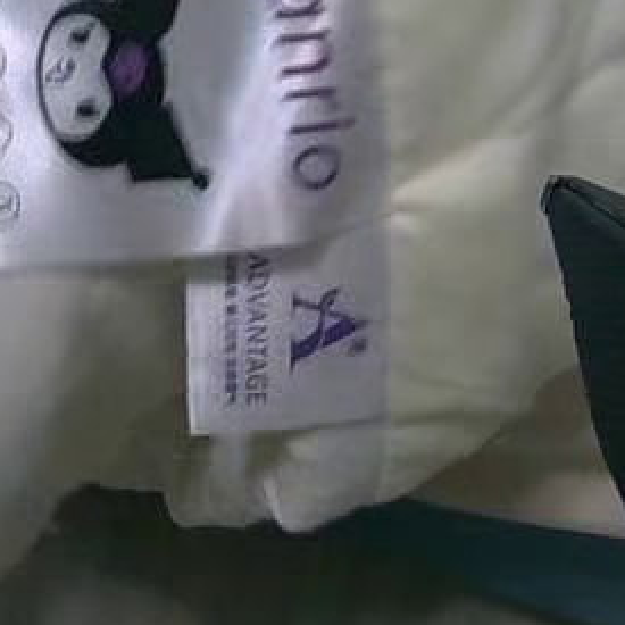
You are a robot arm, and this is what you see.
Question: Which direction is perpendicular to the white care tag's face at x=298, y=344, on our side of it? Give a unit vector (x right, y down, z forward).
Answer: (0.23, 0.43, -0.87)

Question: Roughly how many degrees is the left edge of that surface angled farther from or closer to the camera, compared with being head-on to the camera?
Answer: Closer to the camera by 14 deg

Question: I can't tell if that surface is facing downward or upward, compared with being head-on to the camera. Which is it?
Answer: Downward

